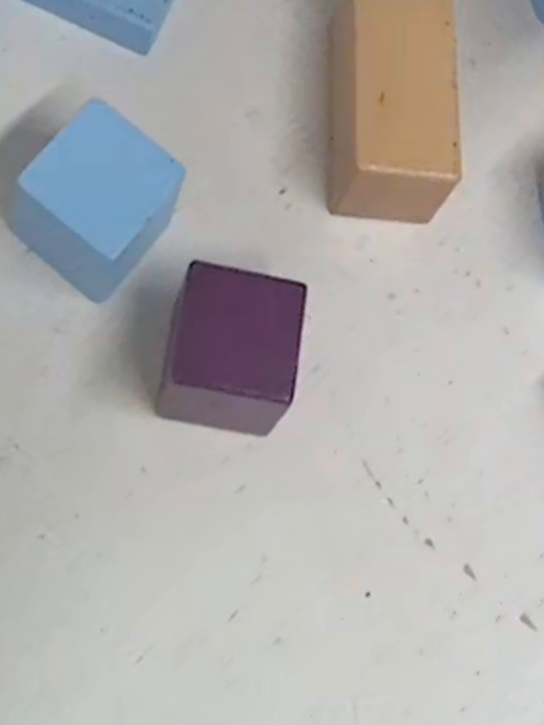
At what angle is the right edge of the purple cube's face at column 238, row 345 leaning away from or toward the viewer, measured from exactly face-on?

4° away

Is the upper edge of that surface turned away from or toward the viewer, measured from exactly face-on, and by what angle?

16° away

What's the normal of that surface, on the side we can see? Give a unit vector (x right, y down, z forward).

[0.09, -0.26, -0.96]

